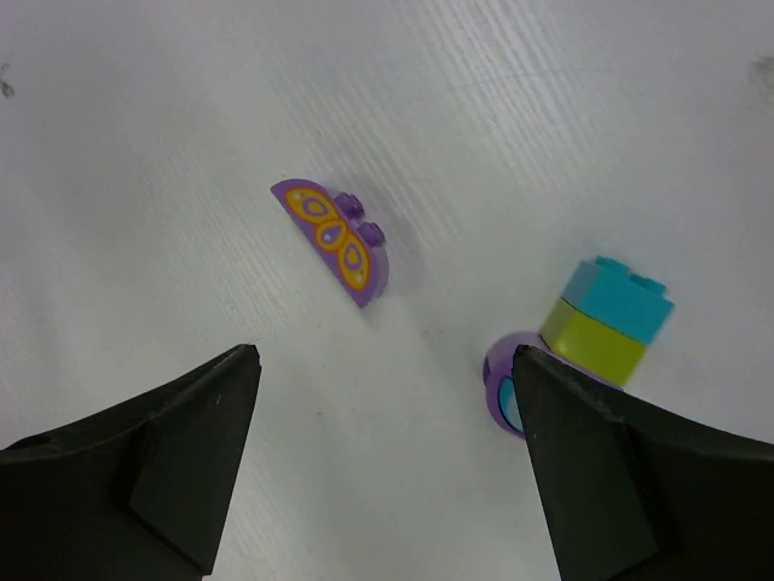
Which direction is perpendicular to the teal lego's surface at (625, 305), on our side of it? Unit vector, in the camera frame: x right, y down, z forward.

(-0.17, 0.12, -0.98)

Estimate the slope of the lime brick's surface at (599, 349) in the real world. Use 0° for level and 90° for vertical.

1°

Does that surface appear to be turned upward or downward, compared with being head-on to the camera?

Downward

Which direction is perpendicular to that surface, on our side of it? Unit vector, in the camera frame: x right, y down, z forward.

(-0.16, 0.13, -0.98)

